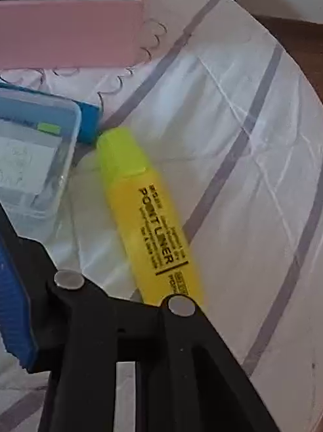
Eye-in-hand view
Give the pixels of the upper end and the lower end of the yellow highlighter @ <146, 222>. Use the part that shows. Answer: <106, 130> and <178, 315>
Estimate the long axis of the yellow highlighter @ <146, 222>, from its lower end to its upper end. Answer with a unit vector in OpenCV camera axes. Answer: [-0.41, -0.84, 0.36]
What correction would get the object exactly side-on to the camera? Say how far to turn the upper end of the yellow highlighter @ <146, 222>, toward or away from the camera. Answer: Turn it 22° toward the camera.
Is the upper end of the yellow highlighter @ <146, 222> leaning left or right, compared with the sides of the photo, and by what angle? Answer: 21° left.
